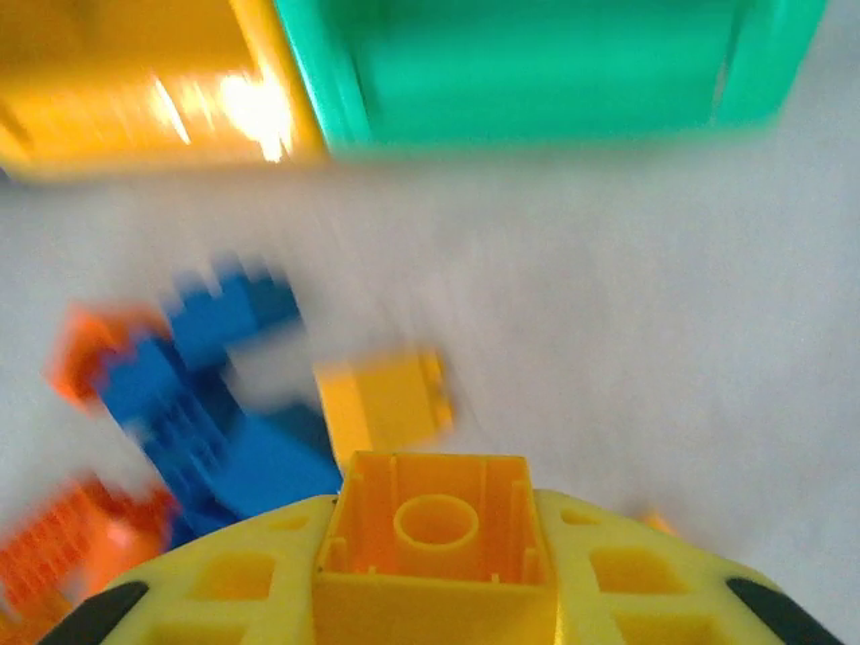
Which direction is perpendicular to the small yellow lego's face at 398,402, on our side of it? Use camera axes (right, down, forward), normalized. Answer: (0.50, -0.14, -0.86)
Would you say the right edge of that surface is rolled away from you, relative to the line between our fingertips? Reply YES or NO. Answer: YES
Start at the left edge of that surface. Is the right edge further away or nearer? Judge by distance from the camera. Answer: further away
